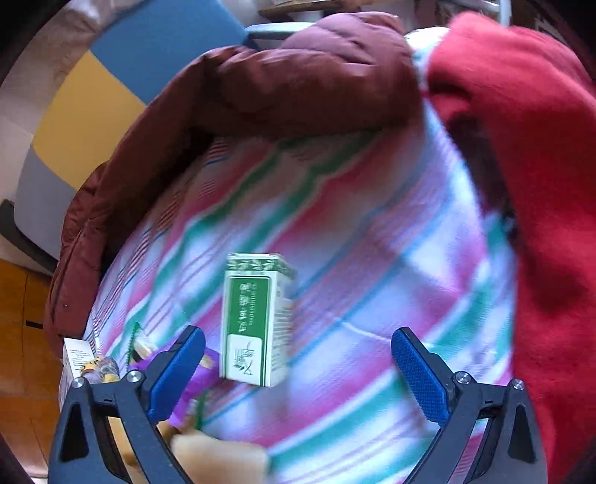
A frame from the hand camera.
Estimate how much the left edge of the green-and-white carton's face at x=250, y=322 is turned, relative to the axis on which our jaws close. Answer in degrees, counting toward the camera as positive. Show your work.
Normal (right, down, forward): (-0.29, -0.31, -0.91)
Line between the fingertips: (1.00, 0.00, 0.01)
Result: -17

